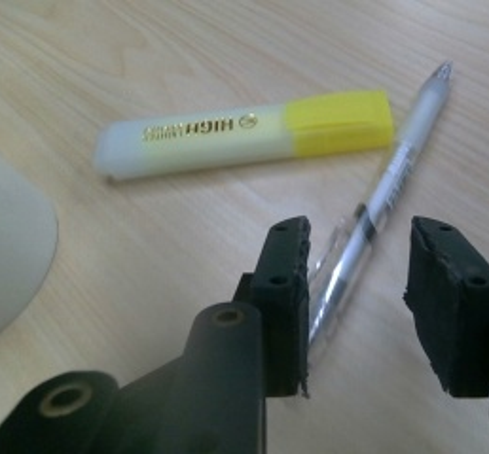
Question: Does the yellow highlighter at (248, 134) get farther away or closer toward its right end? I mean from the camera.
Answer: closer

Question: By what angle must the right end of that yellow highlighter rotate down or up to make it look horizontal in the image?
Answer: turn it down by 9 deg

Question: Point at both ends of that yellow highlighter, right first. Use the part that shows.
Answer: (391, 113) and (92, 159)

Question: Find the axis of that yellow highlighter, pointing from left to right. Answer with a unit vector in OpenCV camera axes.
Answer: x=0.97, y=-0.14, z=-0.21

